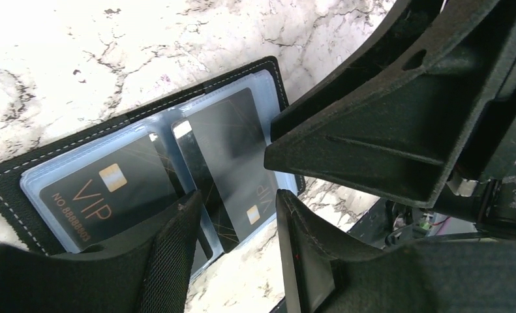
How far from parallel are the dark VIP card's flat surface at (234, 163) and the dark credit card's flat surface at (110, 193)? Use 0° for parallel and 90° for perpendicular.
4°

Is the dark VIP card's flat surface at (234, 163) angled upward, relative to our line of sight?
no

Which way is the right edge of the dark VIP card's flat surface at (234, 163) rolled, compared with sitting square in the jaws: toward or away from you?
away

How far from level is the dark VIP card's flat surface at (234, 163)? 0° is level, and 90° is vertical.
3°

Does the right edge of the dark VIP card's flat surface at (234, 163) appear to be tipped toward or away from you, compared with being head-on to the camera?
away

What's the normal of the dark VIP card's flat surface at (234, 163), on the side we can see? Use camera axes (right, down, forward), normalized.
(0.63, 0.12, -0.77)

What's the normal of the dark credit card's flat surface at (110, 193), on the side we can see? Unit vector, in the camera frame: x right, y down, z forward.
(0.67, 0.14, -0.73)

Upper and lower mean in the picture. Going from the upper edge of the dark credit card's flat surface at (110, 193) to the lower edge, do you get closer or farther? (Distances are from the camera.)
farther

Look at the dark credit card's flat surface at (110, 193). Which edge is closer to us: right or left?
left

